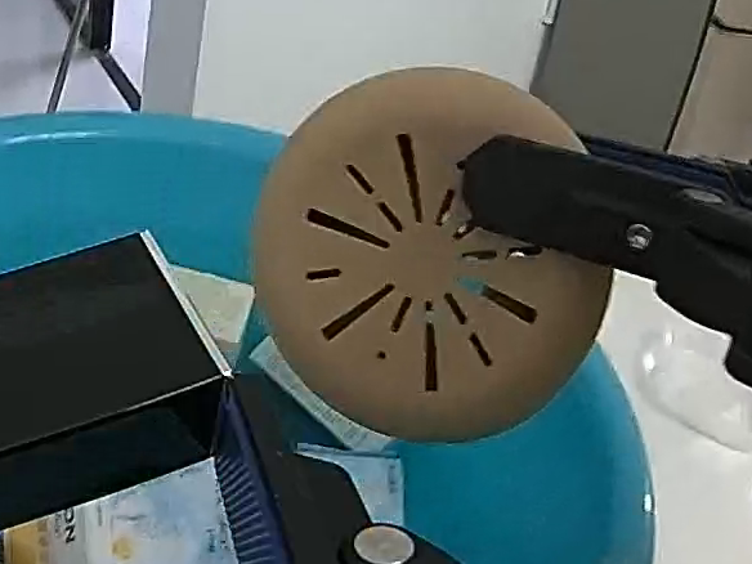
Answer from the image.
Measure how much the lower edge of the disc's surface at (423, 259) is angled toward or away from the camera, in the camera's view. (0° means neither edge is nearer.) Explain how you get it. Normal (right, down, forward): (-0.16, 0.14, -0.98)
Result: 7° away
